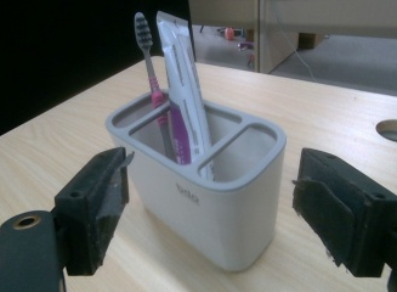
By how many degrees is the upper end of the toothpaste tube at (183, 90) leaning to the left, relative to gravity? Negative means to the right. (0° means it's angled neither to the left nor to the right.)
0
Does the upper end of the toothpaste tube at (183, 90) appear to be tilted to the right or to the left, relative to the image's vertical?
Left.
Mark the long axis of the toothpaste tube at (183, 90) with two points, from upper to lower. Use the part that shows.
(169, 9) and (197, 162)
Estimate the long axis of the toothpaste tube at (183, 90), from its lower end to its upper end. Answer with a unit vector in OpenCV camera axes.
x=-0.17, y=-0.97, z=-0.18
